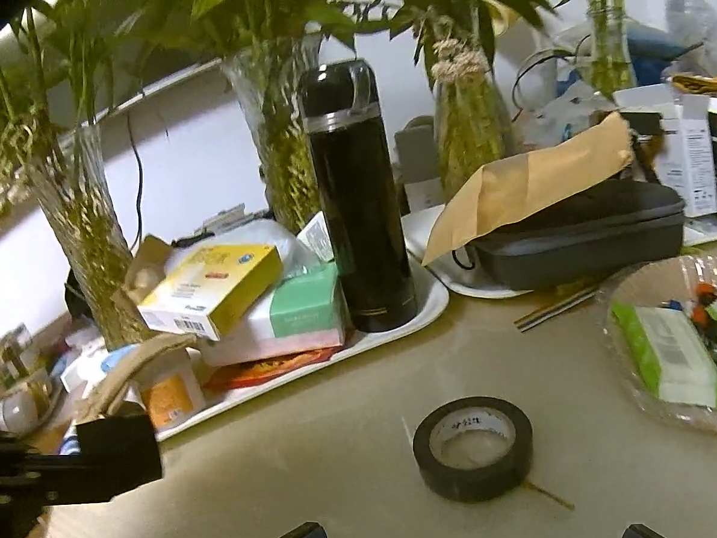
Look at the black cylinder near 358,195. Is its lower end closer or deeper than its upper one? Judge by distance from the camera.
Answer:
Deeper
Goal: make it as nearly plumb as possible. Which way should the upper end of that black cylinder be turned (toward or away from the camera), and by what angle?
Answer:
Turn it away from the camera by 1 deg
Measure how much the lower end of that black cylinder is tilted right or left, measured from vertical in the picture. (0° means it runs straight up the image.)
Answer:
Right by 11 deg
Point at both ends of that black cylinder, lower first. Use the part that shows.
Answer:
387,330 and 334,62
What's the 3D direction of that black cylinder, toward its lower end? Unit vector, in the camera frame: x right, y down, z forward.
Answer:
[0.22, 0.89, 0.39]
